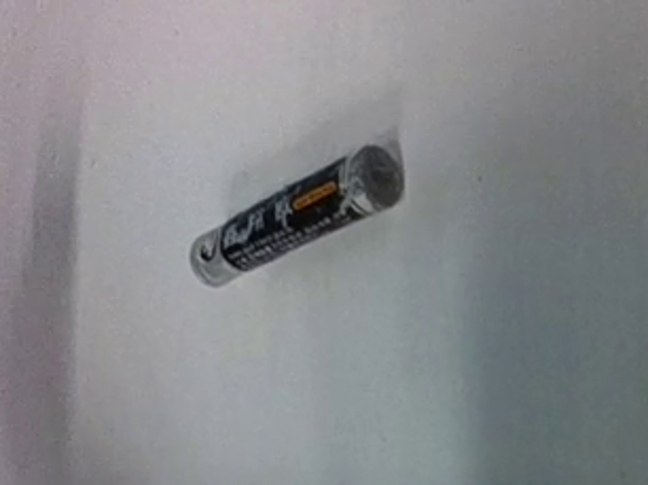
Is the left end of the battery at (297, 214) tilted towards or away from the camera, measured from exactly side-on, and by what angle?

43° away from the camera

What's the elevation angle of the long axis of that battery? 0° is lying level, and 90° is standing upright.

1°

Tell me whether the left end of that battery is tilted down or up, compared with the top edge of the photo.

Down

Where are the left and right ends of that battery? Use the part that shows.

(194, 271) and (403, 164)

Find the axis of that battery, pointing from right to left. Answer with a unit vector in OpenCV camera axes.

(-0.70, 0.30, 0.65)

